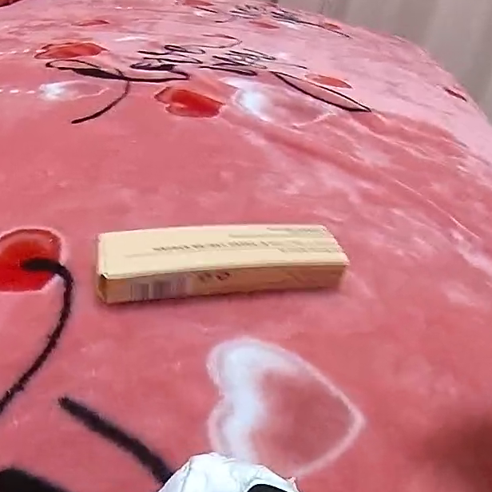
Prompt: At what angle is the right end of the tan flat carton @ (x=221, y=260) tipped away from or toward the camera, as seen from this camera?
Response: away from the camera by 18 degrees

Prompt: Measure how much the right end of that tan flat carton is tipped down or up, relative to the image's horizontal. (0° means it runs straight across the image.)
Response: up by 5 degrees

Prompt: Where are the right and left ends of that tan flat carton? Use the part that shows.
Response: (x=348, y=254) and (x=95, y=275)

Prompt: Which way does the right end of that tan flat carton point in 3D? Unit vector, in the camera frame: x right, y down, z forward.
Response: x=0.94, y=-0.07, z=0.33

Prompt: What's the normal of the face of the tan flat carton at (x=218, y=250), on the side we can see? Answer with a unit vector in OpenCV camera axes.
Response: x=0.15, y=-0.79, z=-0.59

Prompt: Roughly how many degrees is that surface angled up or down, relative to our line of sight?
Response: up by 52 degrees

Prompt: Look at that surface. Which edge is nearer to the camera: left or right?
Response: the left edge

